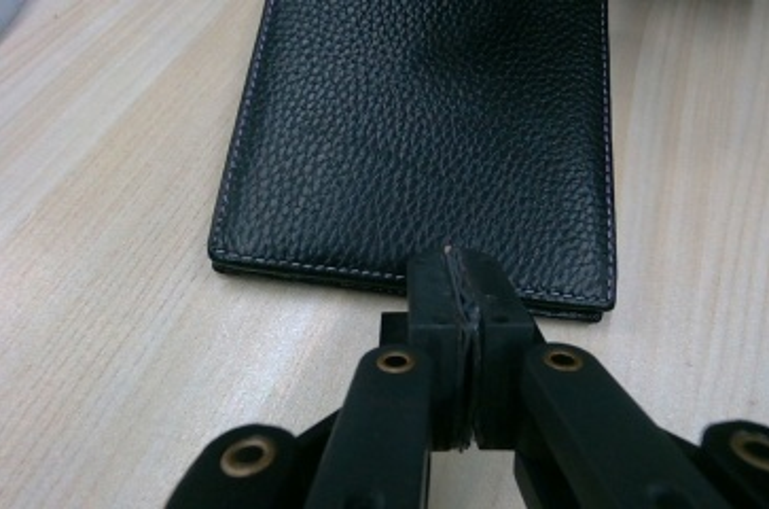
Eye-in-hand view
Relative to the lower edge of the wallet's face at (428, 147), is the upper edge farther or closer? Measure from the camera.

farther

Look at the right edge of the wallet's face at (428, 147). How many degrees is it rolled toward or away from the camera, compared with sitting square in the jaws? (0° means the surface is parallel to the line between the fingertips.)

3° away

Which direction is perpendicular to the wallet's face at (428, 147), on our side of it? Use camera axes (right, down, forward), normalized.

(0.00, -0.36, -0.93)

